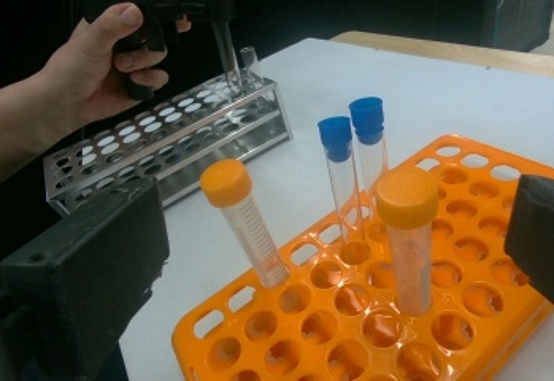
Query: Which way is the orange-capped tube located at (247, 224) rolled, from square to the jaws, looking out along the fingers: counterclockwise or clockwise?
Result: Counterclockwise.
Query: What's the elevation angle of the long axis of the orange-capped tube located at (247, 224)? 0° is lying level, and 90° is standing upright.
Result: 85°.
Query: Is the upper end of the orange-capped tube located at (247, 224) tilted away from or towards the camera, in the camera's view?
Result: Towards.
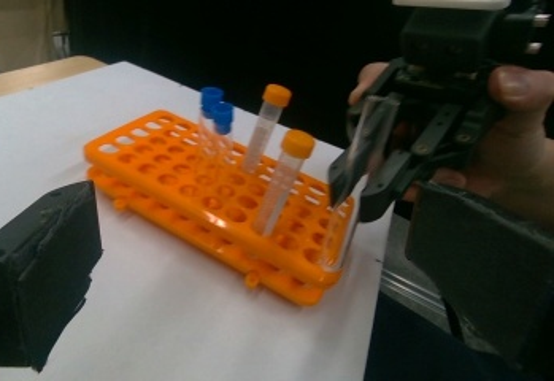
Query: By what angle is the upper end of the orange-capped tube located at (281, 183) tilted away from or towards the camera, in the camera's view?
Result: Towards by 33°.
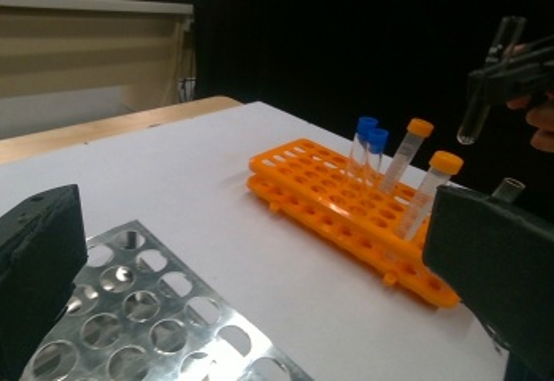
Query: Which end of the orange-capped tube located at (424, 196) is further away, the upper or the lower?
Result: Lower.
